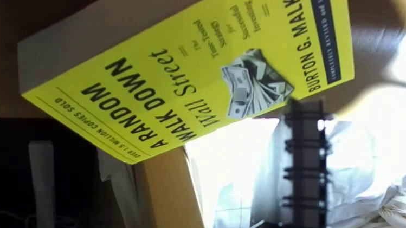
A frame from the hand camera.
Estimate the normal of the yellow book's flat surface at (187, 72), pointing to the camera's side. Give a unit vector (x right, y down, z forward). x=0.21, y=0.78, z=-0.59
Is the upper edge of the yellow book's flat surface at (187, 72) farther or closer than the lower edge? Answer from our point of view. closer
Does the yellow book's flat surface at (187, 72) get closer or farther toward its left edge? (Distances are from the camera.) closer
